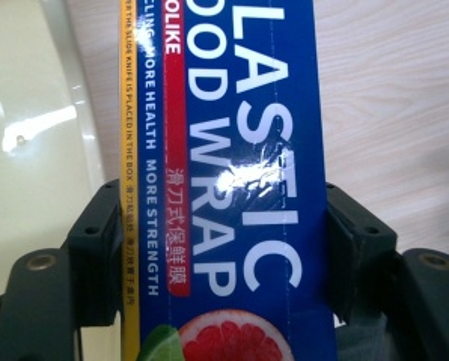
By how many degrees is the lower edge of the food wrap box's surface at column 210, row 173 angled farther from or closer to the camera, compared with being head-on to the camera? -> 9 degrees closer to the camera.
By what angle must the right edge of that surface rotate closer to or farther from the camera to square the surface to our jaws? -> Turn it 4 degrees closer to the camera.
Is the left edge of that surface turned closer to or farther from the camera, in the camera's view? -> Closer to the camera.
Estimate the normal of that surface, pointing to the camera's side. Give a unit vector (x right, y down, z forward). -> (0.19, -0.13, -0.97)
